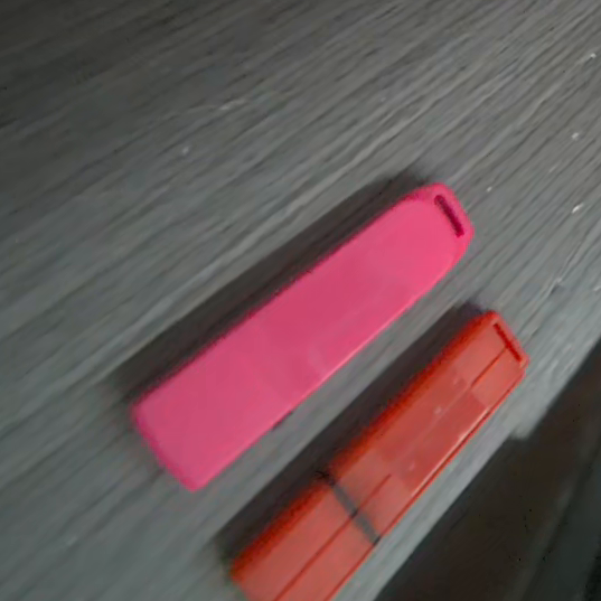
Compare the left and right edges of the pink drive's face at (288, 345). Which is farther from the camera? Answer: right
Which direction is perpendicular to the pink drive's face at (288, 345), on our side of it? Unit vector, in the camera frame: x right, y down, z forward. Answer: (0.25, 0.09, -0.96)
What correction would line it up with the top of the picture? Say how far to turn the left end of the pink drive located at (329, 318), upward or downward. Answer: turn it up by 39°
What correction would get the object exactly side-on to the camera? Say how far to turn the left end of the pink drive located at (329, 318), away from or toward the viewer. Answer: turn it away from the viewer by 9°
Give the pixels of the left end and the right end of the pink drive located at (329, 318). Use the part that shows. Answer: (158, 458) and (462, 208)
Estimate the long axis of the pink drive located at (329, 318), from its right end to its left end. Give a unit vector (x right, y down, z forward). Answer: (-0.79, 0.60, -0.15)
